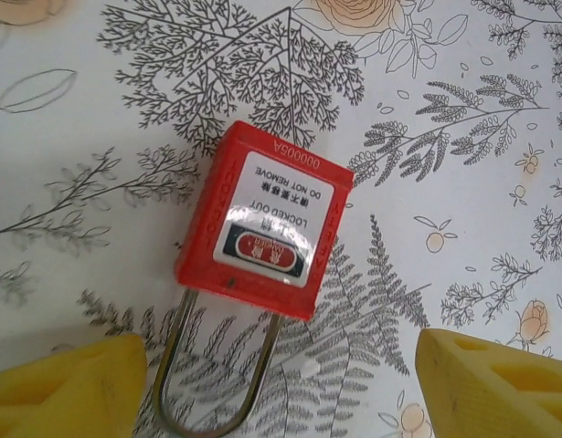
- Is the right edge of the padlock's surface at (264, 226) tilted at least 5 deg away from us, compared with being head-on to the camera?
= yes
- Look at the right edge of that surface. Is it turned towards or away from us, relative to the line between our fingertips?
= away
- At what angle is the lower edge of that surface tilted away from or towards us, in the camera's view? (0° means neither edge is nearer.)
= 2 deg away
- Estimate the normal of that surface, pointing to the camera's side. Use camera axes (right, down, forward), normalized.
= (0.37, 0.01, -0.93)
